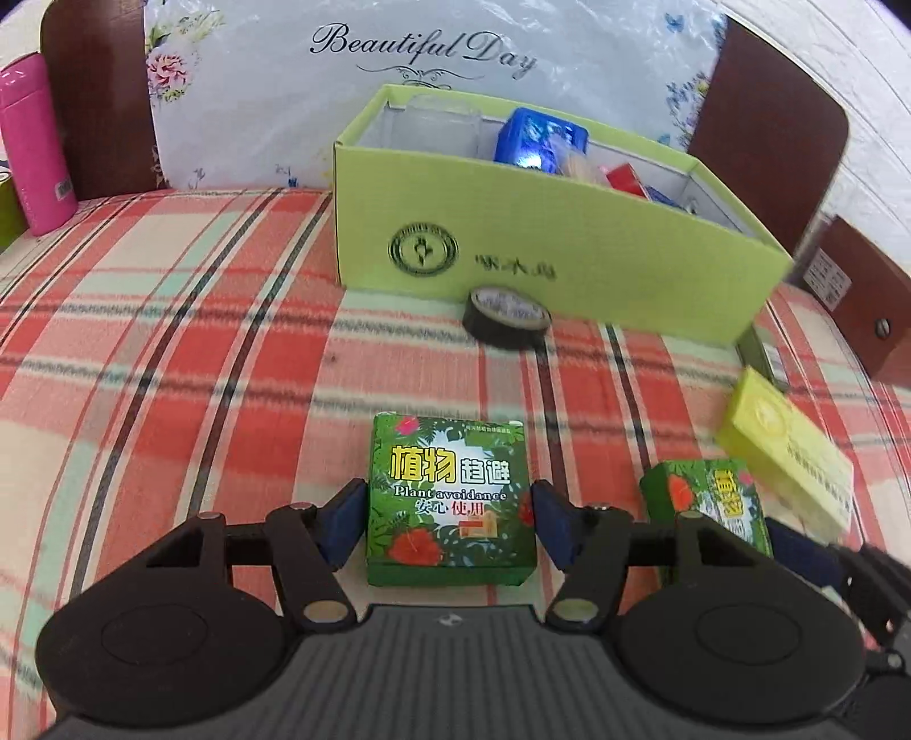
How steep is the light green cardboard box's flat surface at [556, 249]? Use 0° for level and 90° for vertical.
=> 89°.
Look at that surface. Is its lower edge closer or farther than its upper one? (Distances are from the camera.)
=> Farther.
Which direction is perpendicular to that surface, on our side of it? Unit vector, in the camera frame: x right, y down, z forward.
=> (-0.01, 0.78, -0.63)
